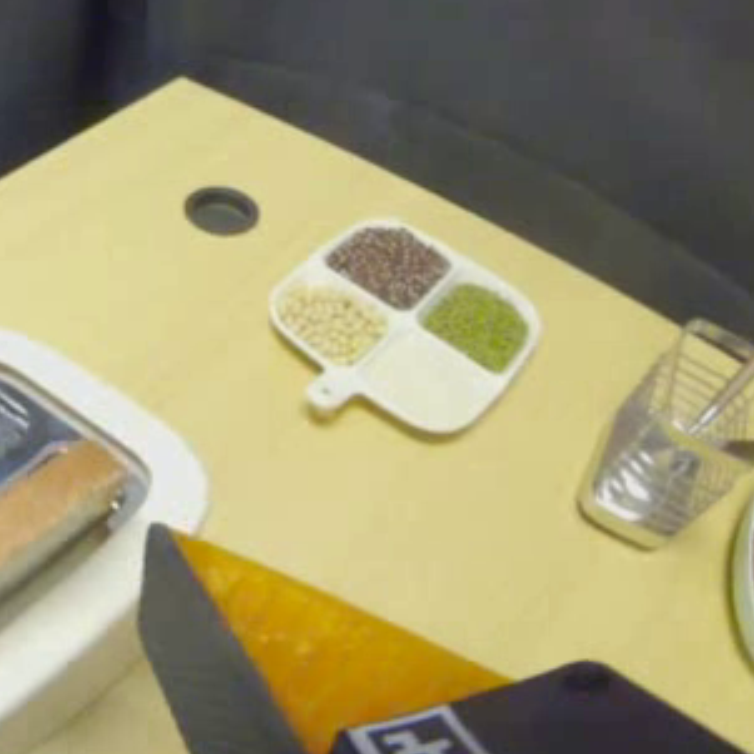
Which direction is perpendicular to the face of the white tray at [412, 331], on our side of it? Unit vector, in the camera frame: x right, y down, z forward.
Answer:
(0.29, -0.59, -0.76)
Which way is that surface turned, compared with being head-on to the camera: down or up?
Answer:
Up.
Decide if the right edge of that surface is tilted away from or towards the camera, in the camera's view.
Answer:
Away.
